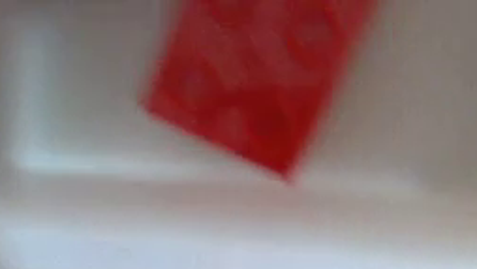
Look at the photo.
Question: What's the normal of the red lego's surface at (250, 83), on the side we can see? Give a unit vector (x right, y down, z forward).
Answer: (-0.19, -0.06, -0.98)

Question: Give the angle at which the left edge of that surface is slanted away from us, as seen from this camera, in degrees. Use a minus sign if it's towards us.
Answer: 10

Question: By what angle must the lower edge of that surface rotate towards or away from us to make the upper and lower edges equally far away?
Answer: turn it away from us by 7 degrees

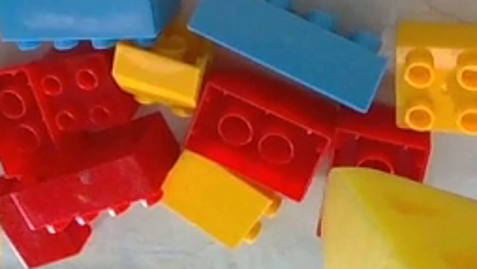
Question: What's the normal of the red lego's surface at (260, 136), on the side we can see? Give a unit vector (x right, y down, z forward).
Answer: (-0.24, 0.48, -0.84)

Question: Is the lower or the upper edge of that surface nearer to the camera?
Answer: the upper edge

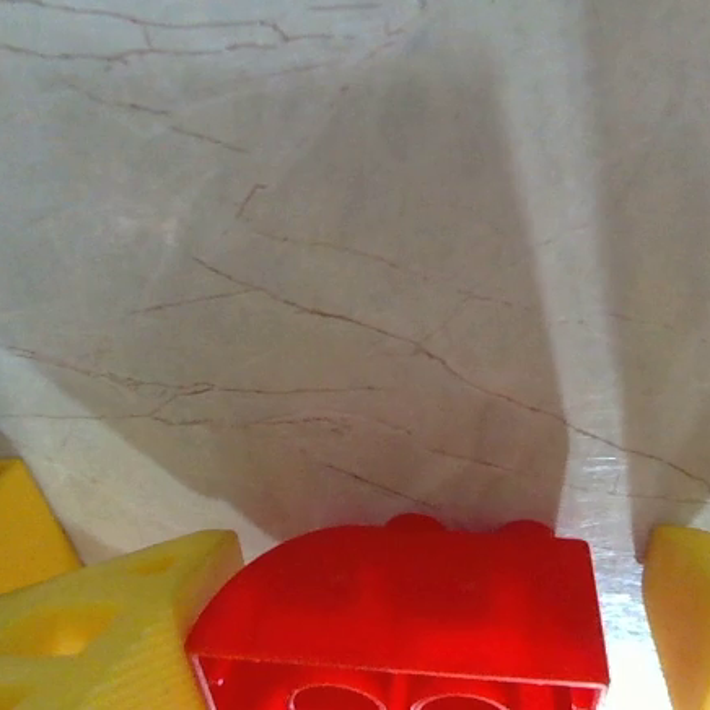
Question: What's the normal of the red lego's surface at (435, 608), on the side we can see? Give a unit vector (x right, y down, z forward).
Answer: (-0.08, -0.89, -0.46)

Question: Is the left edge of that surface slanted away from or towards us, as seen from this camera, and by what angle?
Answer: away from us by 2 degrees

